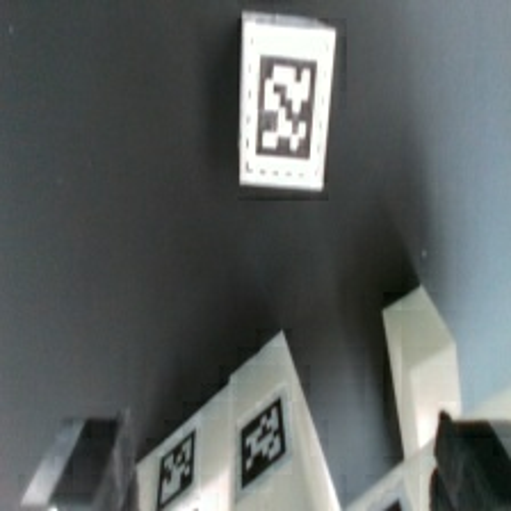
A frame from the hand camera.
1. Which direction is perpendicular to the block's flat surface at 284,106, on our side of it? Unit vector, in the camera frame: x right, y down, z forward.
x=0.06, y=0.39, z=-0.92
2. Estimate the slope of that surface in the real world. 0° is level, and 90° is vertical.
1°
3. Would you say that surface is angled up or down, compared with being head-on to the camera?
down
